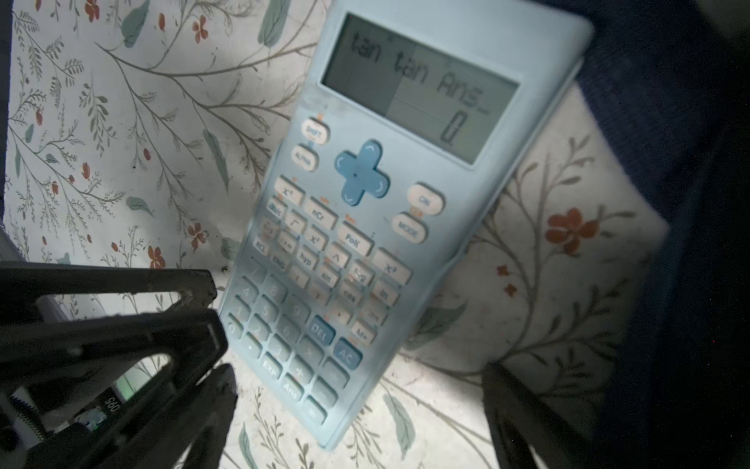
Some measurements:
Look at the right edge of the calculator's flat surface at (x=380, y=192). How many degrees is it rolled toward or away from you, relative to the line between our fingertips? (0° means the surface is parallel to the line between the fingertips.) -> 24 deg toward me
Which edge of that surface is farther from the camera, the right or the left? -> The left edge
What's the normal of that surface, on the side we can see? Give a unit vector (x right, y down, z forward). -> (-0.35, 0.12, -0.93)
